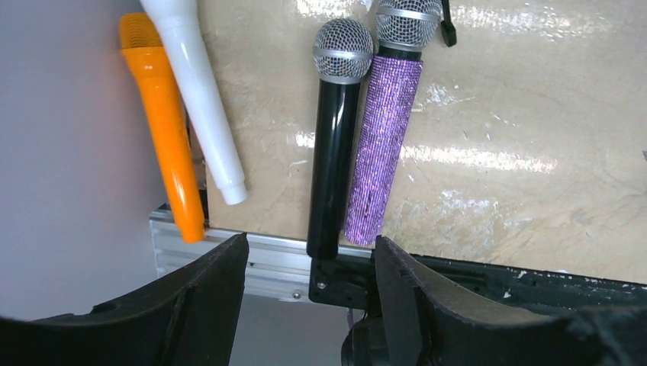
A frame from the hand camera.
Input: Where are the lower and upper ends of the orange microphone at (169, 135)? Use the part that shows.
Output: (196, 241) and (138, 13)
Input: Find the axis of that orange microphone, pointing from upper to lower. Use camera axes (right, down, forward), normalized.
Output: [0.07, 0.92, 0.39]
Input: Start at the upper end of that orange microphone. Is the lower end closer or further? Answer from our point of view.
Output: Further
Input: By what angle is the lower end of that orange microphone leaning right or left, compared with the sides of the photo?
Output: Right by 14 degrees
